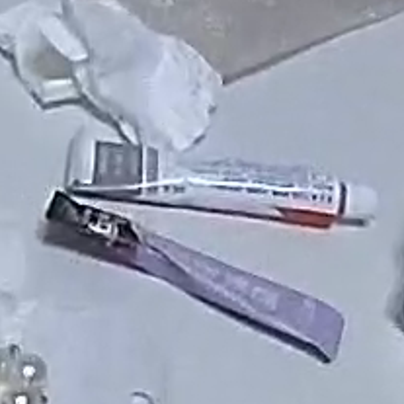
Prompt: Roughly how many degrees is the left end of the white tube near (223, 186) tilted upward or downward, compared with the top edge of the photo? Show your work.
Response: Ends: left (68, 165); right (376, 209)
Result: 8° up

